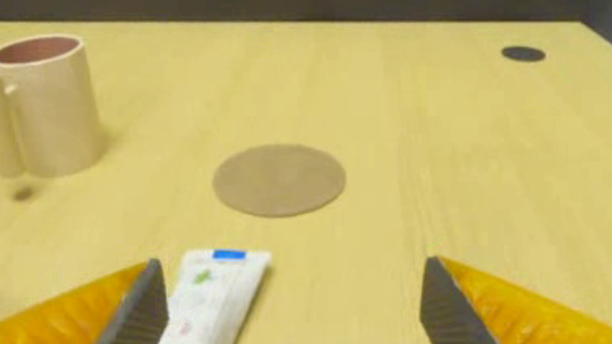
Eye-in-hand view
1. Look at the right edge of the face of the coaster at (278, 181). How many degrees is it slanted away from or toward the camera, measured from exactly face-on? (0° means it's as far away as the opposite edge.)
6 degrees toward.
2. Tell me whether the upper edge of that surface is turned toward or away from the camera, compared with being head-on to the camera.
Away.
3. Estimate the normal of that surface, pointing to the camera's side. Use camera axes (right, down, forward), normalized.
(-0.04, -0.81, -0.59)
